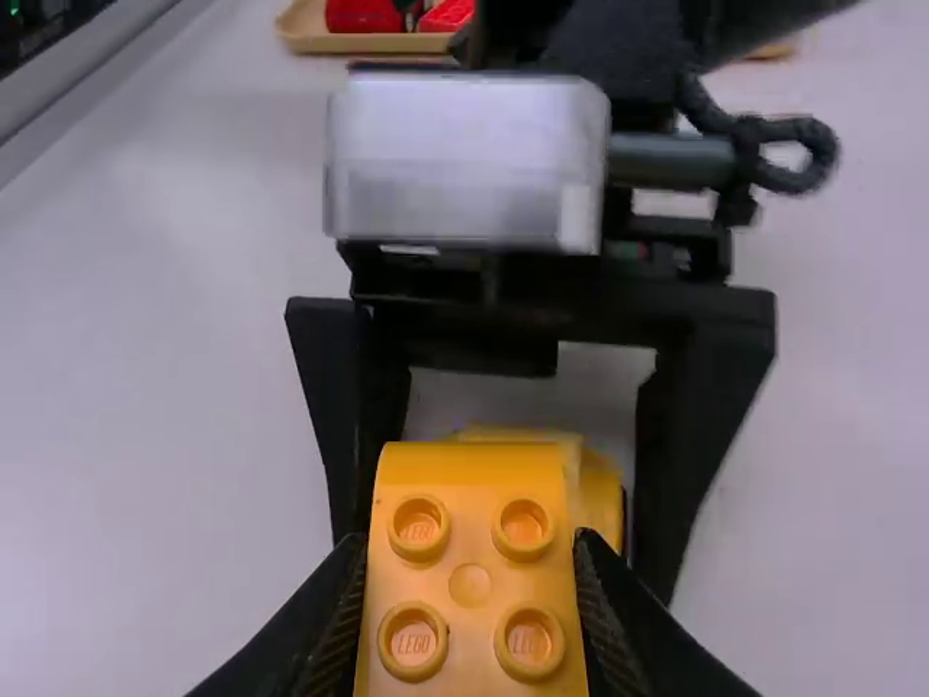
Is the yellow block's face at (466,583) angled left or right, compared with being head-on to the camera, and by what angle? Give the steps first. Normal (right, down, forward): (0.02, -0.62, -0.78)
Result: right by 1°
